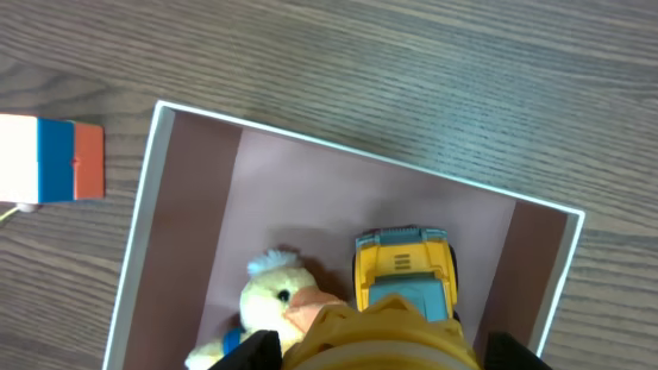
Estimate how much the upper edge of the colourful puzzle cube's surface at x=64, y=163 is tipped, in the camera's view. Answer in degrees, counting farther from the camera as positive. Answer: -3
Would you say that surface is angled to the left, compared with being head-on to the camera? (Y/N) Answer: N
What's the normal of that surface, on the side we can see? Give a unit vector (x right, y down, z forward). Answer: x=0.98, y=0.06, z=-0.19
